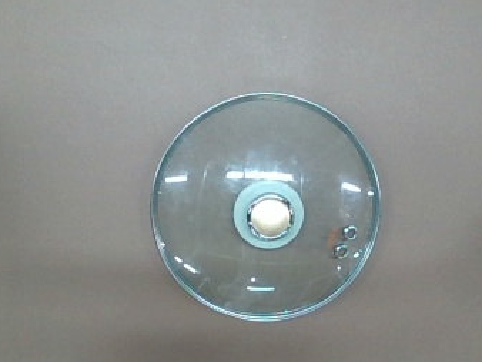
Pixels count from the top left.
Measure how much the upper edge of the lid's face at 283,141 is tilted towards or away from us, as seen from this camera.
0°
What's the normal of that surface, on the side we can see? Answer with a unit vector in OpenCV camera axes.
[0.02, 0.06, -1.00]
